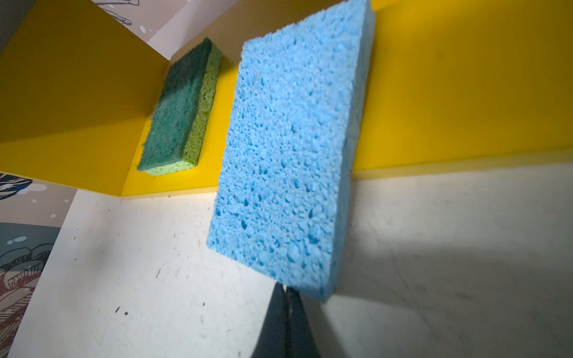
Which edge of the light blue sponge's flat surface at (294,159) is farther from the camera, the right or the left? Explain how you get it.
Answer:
Normal (right, down, forward): [-0.53, -0.20, -0.83]
Result: Left
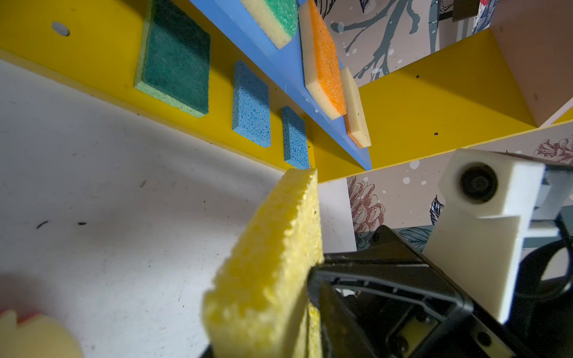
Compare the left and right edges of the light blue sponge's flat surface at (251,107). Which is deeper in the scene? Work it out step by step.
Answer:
Normal (right, down, forward): [0.82, -0.22, -0.52]
Result: Right
